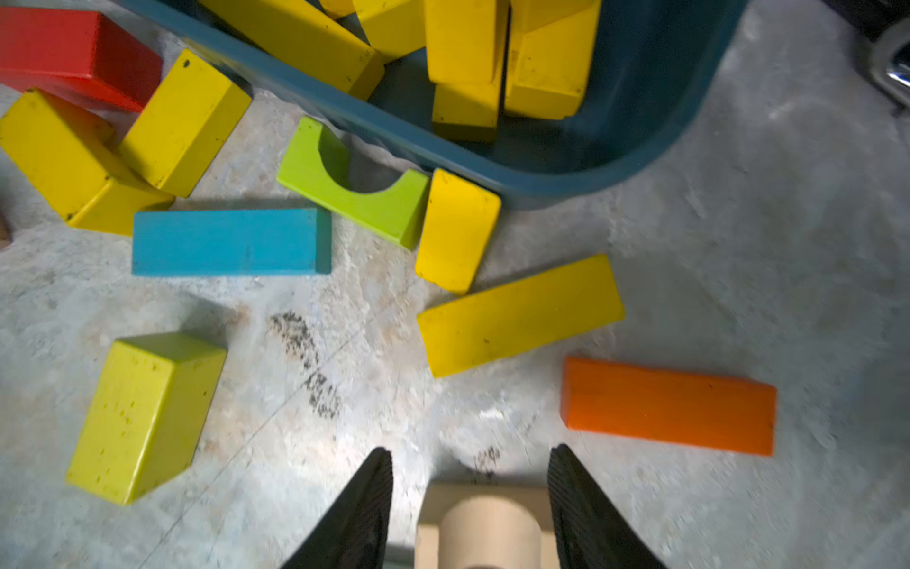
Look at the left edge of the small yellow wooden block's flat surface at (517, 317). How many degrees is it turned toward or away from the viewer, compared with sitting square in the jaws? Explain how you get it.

Normal (right, down, forward): [-0.04, -0.05, -1.00]
Line between the fingertips: [1.00, 0.01, -0.02]
Result: 1 degree away.

